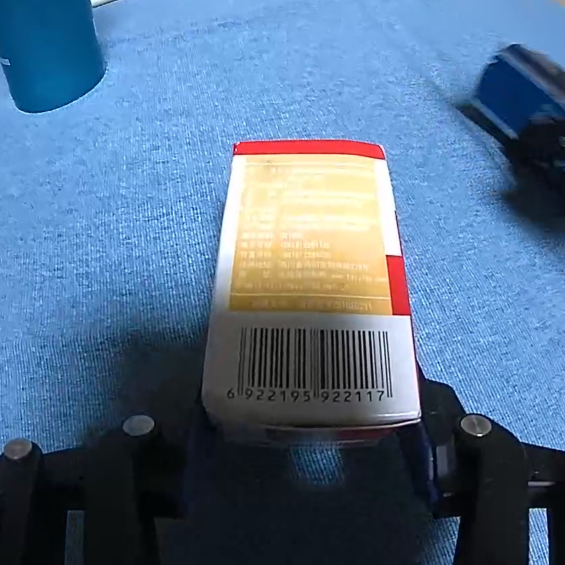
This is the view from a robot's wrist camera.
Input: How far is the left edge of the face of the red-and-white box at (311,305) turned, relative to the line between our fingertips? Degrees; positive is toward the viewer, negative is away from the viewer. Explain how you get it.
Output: Normal (right, down, forward): (-0.03, -0.45, -0.89)
Line between the fingertips: (1.00, 0.01, -0.03)
Result: -1
